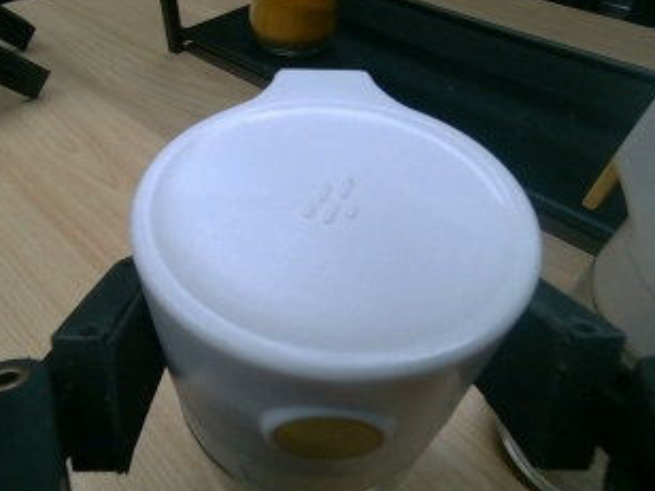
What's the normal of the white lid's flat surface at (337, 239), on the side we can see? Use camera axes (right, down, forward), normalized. x=0.10, y=-0.62, z=-0.78
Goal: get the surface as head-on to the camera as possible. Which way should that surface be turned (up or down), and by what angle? turn it 39° down
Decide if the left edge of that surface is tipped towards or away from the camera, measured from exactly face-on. towards
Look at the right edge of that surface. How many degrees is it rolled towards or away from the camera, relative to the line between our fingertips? 1° towards
